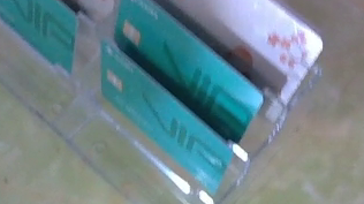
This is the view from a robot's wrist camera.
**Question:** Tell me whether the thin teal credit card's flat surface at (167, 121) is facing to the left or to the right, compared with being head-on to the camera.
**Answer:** left

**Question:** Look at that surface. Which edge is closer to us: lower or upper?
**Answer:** upper

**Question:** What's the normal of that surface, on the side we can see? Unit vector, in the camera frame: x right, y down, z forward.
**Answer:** (-0.68, 0.57, -0.46)

